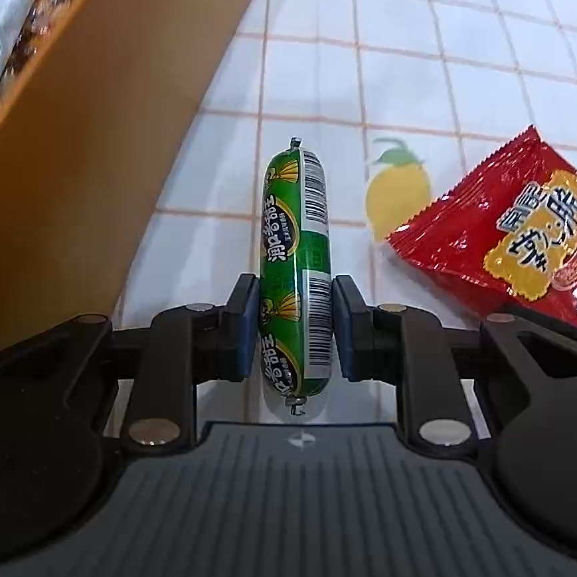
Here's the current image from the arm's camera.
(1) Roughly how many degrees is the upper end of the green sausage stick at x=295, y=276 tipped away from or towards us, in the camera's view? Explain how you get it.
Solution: Ends: upper x=294, y=137; lower x=296, y=414
Axis, lower to upper (right, down, forward): (0.00, -0.97, 0.26)
Result: 18 degrees away
